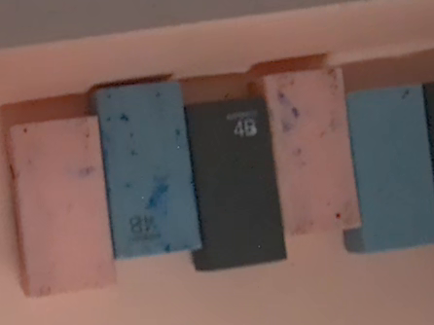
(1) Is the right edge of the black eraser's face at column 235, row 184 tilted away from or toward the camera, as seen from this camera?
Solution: away
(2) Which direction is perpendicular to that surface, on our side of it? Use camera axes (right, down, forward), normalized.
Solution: [0.48, -0.07, -0.87]
